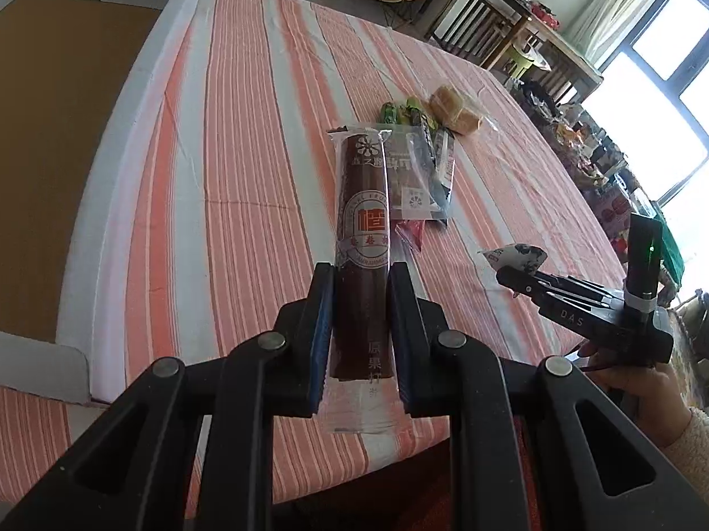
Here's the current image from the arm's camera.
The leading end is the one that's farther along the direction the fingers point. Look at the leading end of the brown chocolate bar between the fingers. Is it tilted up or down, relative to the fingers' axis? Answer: Up
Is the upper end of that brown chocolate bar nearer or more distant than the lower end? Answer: More distant
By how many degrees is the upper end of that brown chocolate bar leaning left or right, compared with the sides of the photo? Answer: Right by 2 deg
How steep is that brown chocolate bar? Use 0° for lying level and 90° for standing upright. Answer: 11 deg
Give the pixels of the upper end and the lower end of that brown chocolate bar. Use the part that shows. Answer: column 367, row 132 and column 359, row 380
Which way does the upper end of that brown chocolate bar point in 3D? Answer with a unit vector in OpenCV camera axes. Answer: x=0.04, y=-0.94, z=0.33
